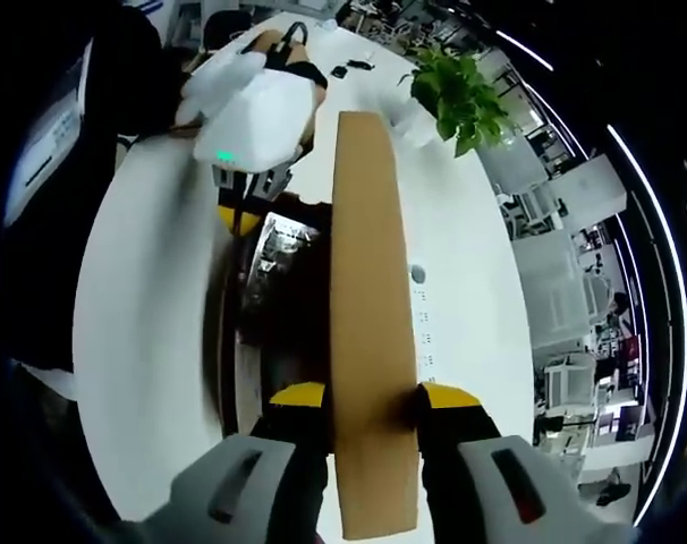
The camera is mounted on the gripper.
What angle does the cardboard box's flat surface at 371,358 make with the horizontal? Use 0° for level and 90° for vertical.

28°

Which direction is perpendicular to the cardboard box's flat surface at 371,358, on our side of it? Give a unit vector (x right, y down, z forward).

x=-0.01, y=-0.37, z=-0.93

